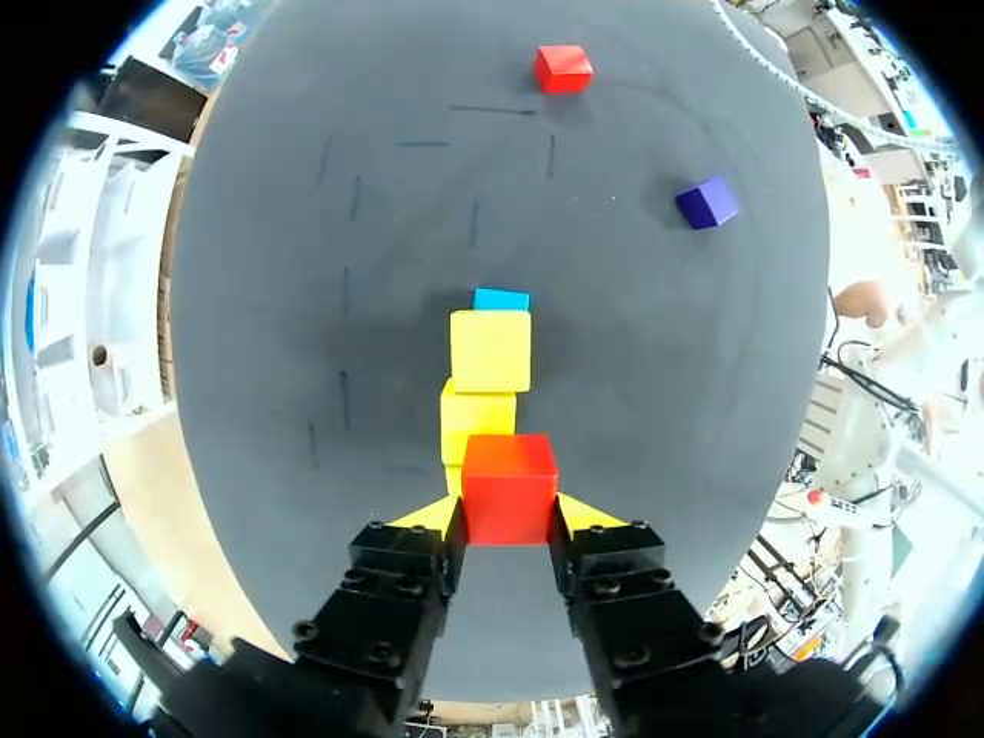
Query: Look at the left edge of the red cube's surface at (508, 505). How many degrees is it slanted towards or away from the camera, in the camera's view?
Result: Away from the camera by 1 degree
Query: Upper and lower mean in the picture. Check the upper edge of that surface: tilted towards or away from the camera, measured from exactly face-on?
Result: Towards the camera
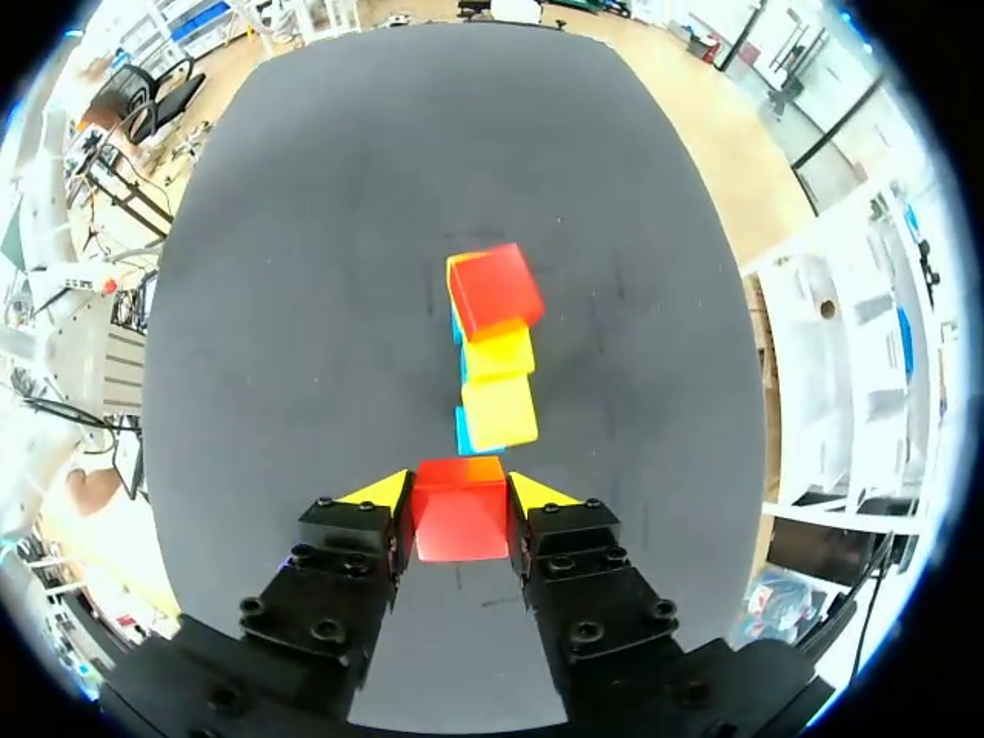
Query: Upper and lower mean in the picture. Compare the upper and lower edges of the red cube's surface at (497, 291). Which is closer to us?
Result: The lower edge
